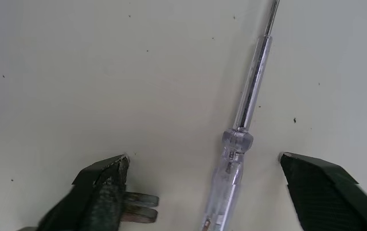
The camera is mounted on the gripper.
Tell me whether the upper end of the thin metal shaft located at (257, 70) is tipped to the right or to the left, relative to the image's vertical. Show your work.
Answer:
Ends: upper (277, 0); lower (239, 130)
Result: right
